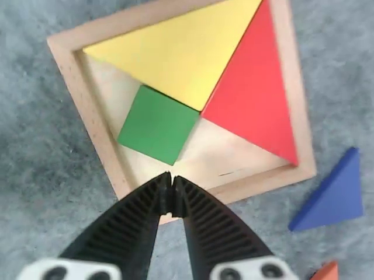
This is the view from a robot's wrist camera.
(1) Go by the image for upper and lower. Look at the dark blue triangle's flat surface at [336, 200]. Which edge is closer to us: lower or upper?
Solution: the upper edge
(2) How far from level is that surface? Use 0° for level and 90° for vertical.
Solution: 2°
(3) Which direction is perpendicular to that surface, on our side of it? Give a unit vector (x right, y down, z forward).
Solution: (0.02, 0.25, -0.97)
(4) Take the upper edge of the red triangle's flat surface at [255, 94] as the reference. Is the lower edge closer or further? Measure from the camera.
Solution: further
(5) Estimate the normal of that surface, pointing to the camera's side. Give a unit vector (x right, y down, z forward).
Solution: (0.07, 0.30, -0.95)
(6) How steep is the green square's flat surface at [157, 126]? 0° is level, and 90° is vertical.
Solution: 1°
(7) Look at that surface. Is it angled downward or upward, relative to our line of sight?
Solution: downward
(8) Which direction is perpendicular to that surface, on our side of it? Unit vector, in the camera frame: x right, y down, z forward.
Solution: (0.06, 0.28, -0.96)
